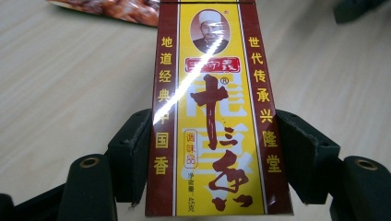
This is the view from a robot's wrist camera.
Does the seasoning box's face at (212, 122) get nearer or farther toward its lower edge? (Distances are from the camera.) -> nearer
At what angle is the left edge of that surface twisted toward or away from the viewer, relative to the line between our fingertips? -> 1° toward the viewer
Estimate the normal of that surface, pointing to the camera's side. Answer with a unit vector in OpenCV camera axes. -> x=0.01, y=-0.37, z=-0.93
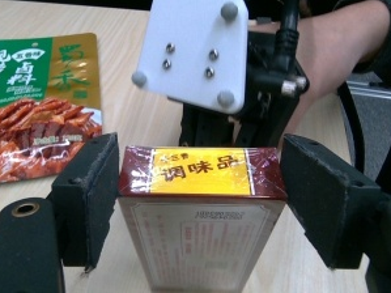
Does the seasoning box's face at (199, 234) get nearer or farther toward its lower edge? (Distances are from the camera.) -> farther
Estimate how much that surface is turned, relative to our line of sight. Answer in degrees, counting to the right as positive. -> 2
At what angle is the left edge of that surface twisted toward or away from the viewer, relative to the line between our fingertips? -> 2° away from the viewer
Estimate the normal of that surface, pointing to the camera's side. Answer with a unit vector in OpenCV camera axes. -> x=0.01, y=0.72, z=-0.69
